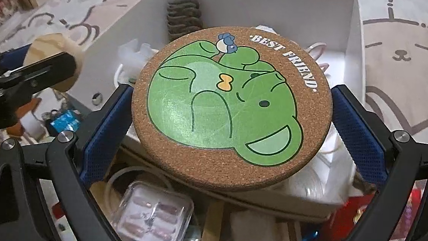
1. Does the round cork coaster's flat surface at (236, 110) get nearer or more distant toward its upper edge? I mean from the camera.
More distant
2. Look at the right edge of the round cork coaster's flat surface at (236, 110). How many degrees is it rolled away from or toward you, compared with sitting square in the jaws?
Toward me by 1°
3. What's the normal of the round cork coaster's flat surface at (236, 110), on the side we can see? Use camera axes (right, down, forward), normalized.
x=-0.07, y=-0.46, z=-0.89
